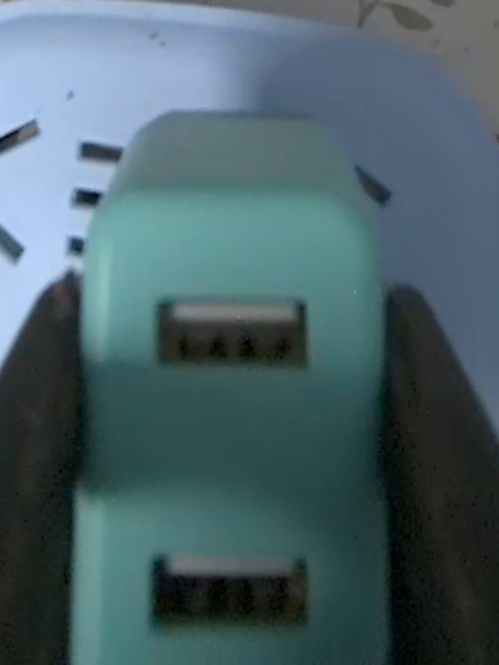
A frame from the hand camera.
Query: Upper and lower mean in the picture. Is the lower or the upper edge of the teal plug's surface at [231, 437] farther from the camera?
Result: The lower edge
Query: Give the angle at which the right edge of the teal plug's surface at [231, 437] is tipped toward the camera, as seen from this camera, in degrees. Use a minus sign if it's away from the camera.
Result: 2
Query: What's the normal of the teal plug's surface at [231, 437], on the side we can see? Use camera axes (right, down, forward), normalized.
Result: (-0.01, 0.32, -0.95)
